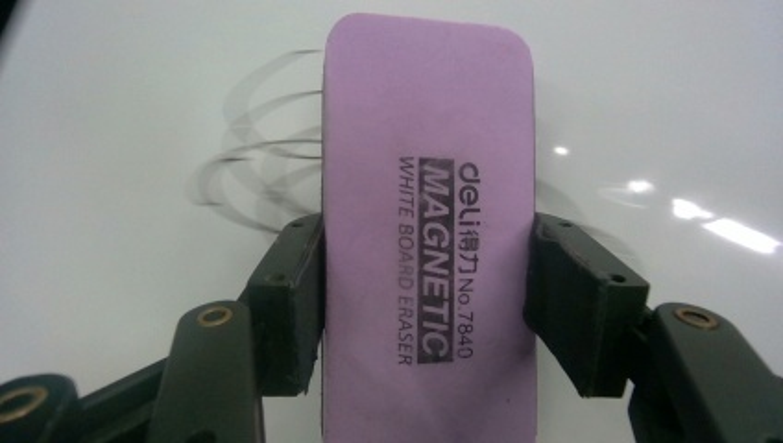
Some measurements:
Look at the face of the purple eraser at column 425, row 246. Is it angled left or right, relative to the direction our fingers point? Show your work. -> Normal (right, down, forward): x=0.14, y=-0.01, z=-0.99
Fingers: x=-0.01, y=-0.31, z=0.95
Result: right
